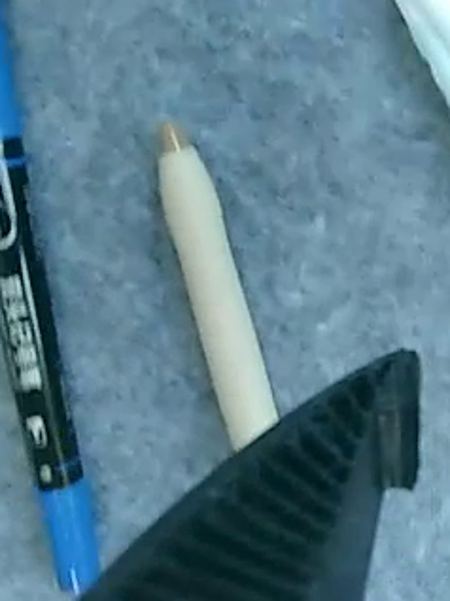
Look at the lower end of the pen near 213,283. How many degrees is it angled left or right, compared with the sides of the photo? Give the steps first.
Ends: lower 259,441; upper 165,123
Result: Right by 16 degrees
